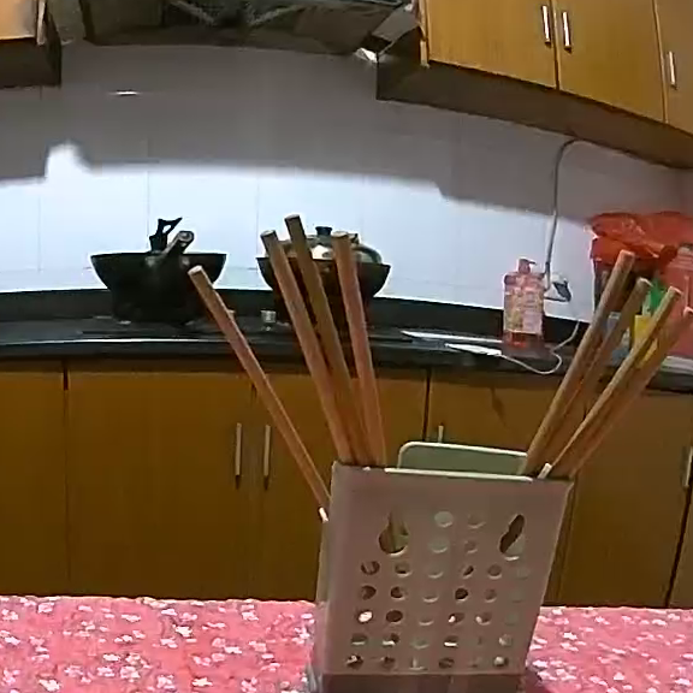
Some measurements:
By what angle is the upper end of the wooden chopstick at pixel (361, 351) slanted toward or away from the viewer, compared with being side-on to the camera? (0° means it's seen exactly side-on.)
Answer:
29° toward.
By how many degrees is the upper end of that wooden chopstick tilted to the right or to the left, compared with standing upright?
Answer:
13° left.
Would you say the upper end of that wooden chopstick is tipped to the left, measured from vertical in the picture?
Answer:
Yes.
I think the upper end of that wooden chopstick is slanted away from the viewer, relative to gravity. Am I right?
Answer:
No.
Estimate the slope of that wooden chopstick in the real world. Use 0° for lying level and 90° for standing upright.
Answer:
63°.
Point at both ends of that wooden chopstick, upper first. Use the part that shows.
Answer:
(340, 235) and (379, 467)
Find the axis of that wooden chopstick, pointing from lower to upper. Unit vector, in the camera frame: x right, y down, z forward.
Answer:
[-0.15, -0.88, -0.46]
